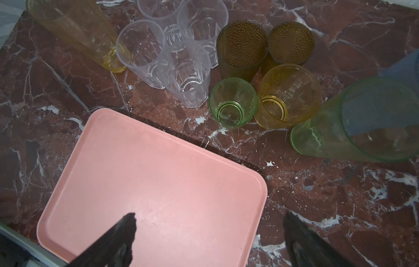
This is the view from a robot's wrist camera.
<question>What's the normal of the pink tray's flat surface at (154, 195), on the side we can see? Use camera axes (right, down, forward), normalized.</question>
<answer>[-0.07, -0.18, -0.98]</answer>
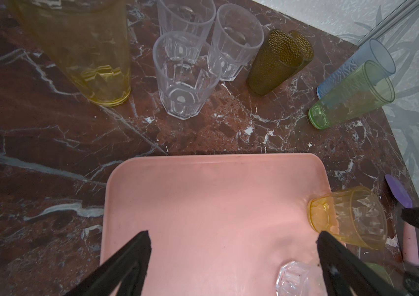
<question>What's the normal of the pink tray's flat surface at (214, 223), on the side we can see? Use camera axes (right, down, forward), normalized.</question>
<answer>[0.26, -0.31, -0.91]</answer>
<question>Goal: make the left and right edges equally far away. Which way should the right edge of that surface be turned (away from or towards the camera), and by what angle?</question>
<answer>turn it towards the camera by 17 degrees</answer>
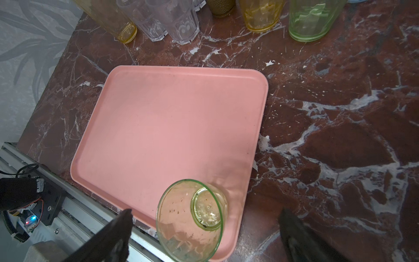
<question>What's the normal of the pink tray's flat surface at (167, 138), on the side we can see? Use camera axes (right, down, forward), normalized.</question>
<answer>[-0.31, -0.28, -0.91]</answer>
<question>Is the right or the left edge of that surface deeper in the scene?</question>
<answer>left</answer>
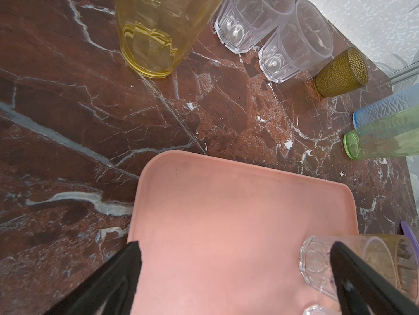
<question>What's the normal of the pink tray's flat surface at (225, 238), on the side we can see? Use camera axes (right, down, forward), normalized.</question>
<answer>[0.42, -0.18, -0.89]</answer>
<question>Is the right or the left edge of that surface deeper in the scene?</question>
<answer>right</answer>
